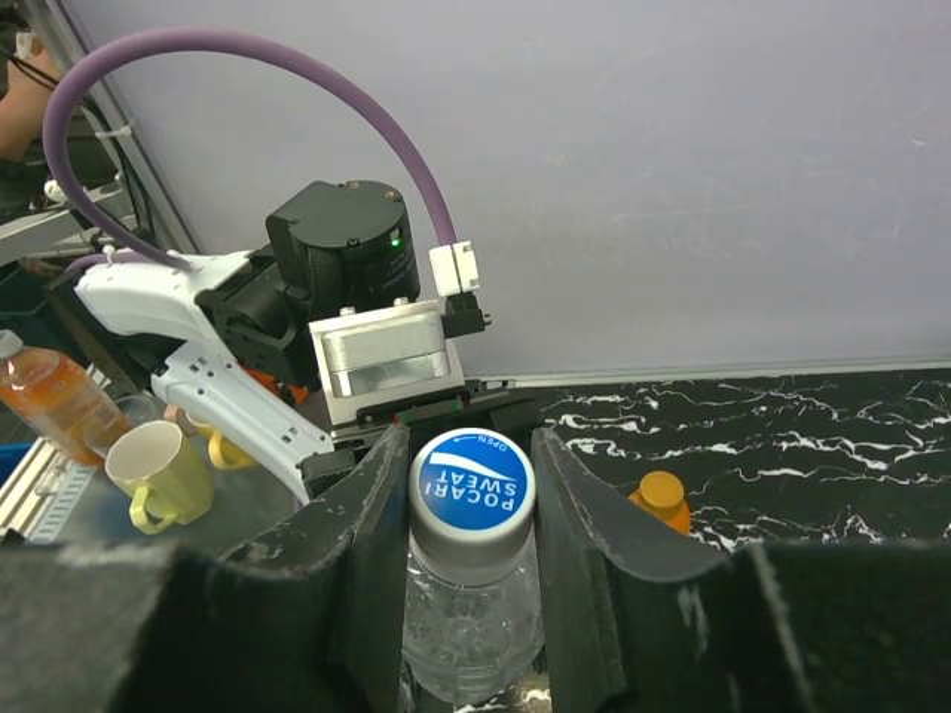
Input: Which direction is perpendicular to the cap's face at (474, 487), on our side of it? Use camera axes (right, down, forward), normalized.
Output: [0.04, -0.60, -0.80]
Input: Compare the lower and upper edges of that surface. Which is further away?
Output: Upper
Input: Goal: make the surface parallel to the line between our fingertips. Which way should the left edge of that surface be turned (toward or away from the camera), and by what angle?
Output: Turn it 3 degrees away from the camera
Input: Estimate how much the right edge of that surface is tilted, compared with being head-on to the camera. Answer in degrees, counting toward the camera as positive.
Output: -2
